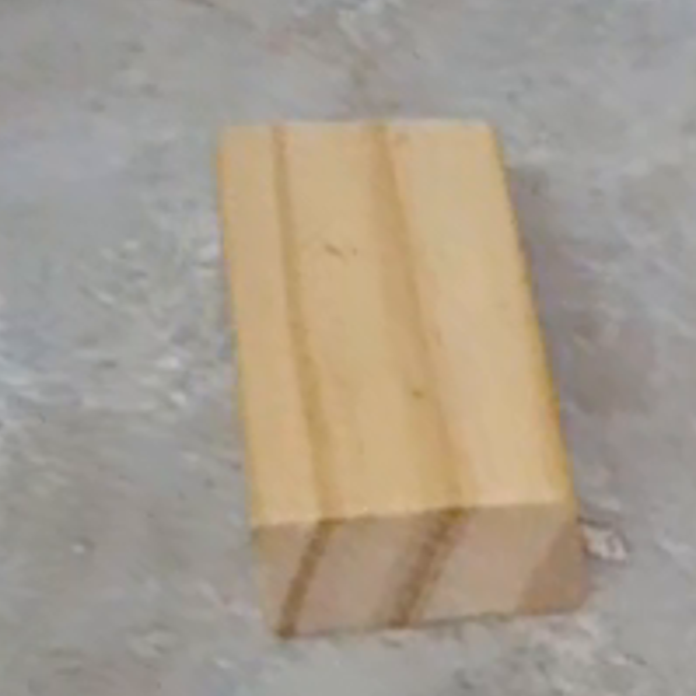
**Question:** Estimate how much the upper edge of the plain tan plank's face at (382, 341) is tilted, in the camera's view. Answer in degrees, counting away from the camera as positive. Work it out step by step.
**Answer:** Normal (right, down, forward): [-0.08, -0.77, -0.63]
Result: 51

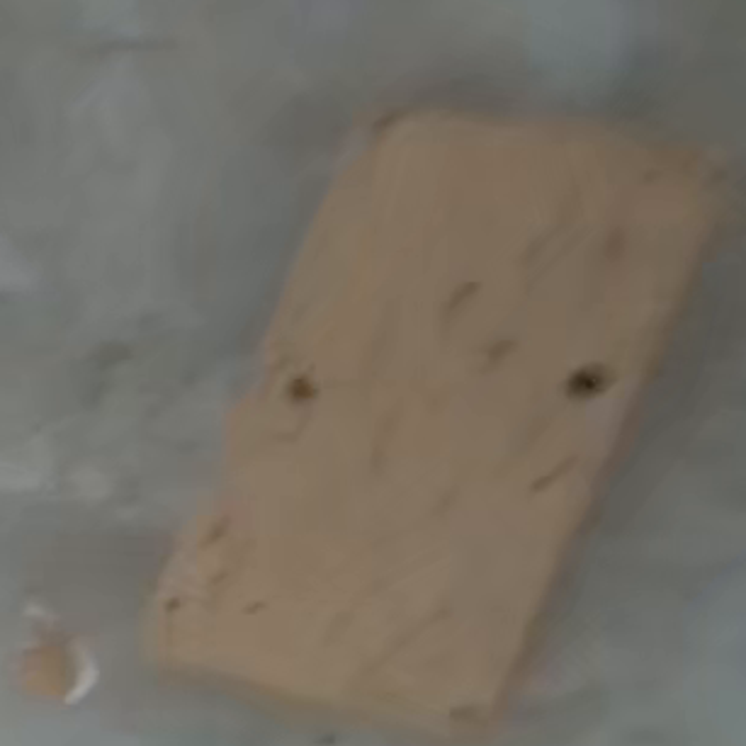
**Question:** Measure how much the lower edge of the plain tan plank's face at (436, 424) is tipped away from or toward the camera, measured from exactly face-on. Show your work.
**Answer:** Normal (right, down, forward): [0.08, -0.30, -0.95]
Result: Toward the camera by 16 degrees

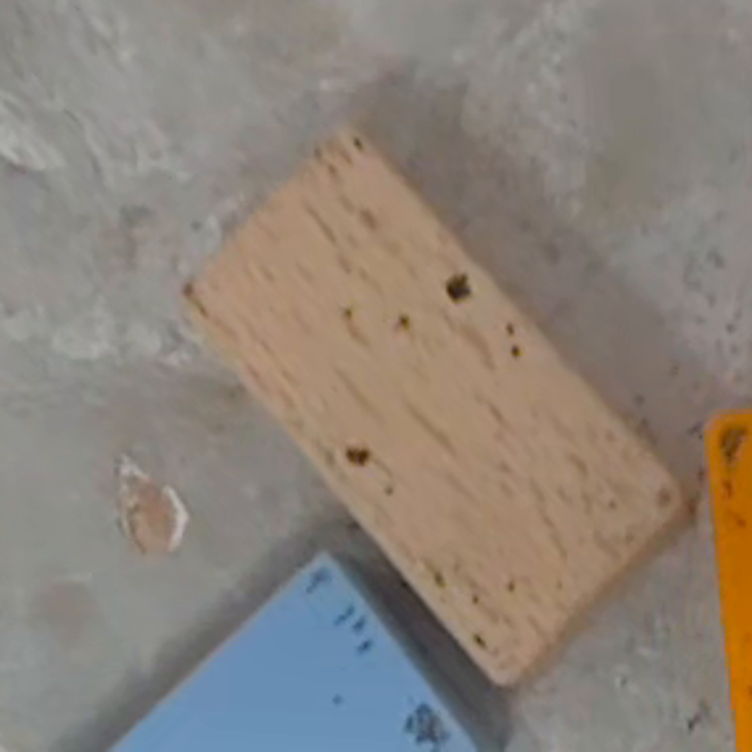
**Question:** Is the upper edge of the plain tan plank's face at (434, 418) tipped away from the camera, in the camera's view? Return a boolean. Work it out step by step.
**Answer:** Normal (right, down, forward): [-0.25, -0.17, -0.95]
Result: True

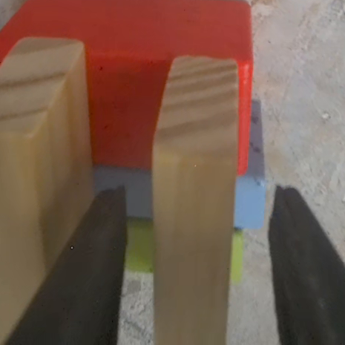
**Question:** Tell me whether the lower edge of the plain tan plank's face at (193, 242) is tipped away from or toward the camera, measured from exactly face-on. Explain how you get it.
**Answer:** Normal (right, down, forward): [-0.09, 0.67, -0.74]
Result: Away from the camera

